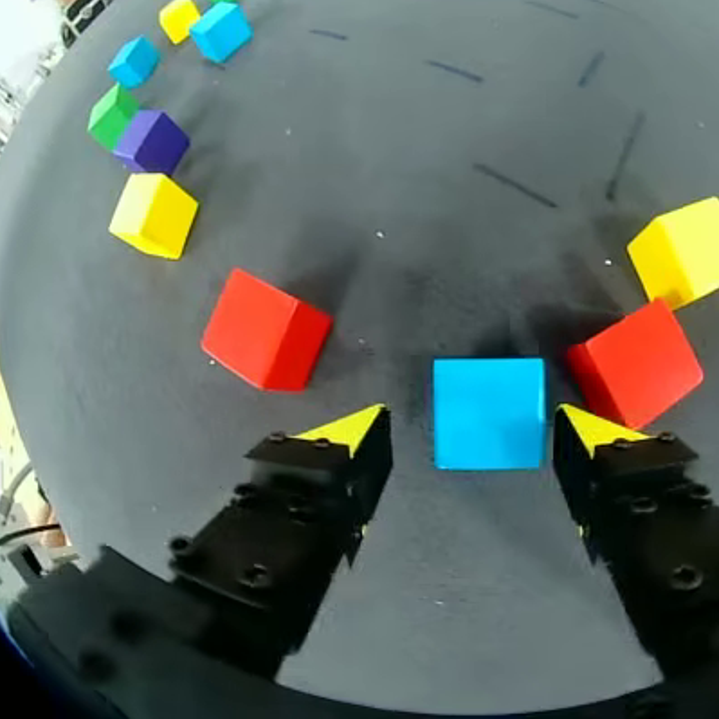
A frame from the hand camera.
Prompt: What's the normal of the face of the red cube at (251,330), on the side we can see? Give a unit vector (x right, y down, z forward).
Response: [-0.29, -0.09, -0.95]

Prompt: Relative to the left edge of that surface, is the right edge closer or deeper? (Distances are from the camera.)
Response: Closer.

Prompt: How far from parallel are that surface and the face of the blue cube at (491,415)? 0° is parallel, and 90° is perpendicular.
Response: 2°.

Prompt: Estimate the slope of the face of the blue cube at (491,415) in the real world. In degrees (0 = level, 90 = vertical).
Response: 1°.

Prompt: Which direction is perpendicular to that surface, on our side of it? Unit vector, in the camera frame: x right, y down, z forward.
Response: [-0.29, -0.07, -0.96]

